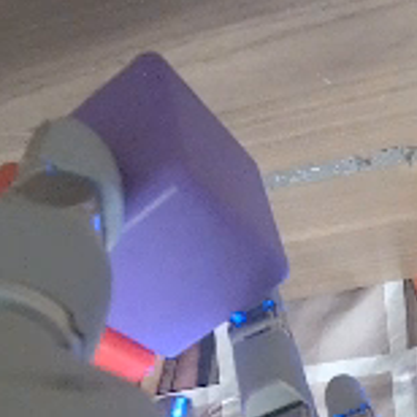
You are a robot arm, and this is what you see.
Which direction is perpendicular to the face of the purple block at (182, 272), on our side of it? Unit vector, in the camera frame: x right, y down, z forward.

(0.12, 0.56, -0.82)

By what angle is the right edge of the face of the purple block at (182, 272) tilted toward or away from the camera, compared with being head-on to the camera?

7° away

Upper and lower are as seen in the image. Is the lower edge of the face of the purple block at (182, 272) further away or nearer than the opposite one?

further away

